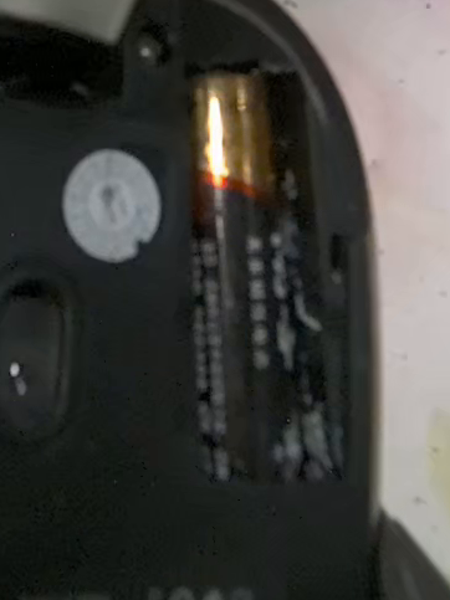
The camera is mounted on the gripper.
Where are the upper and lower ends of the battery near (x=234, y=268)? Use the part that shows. (x=233, y=71) and (x=234, y=482)
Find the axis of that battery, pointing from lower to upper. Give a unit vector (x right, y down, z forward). x=0.02, y=-0.99, z=0.16
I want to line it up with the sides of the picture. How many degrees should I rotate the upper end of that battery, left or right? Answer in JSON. {"turn": "none", "degrees": 0}
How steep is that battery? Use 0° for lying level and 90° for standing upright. 3°
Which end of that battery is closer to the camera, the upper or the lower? The lower end
